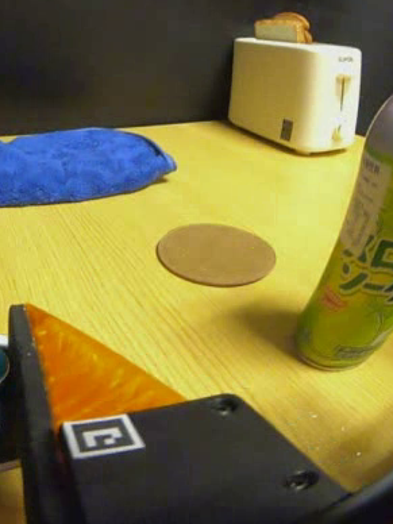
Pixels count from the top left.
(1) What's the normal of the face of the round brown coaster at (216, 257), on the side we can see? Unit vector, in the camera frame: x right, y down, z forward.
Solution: x=0.13, y=-0.84, z=-0.52
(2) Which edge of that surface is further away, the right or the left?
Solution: Right
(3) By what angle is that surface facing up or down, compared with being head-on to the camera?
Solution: 59° up
